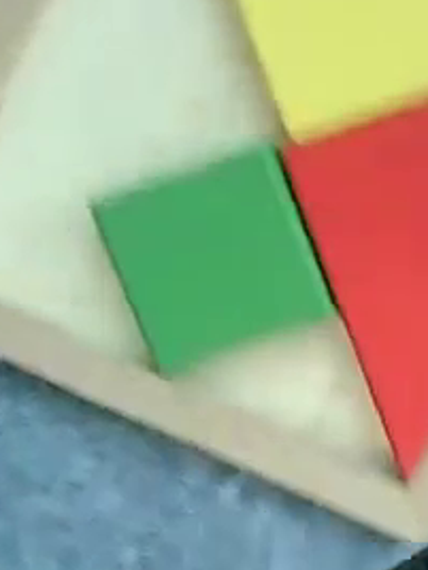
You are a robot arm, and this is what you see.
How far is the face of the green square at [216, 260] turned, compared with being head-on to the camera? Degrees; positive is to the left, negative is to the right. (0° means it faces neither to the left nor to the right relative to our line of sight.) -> 19
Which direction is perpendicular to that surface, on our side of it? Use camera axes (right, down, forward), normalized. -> (-0.32, 0.04, -0.95)
